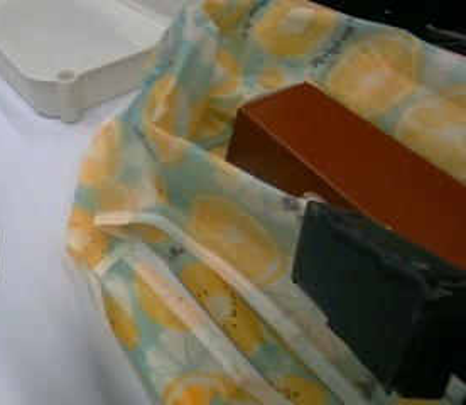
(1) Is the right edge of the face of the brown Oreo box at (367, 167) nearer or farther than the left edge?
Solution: Farther.
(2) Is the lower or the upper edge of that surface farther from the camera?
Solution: The upper edge.
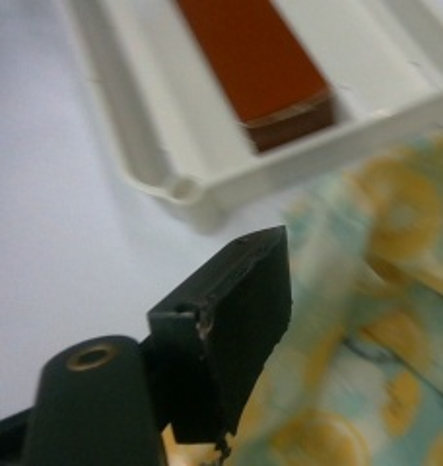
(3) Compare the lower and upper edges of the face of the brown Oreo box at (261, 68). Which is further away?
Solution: The upper edge.
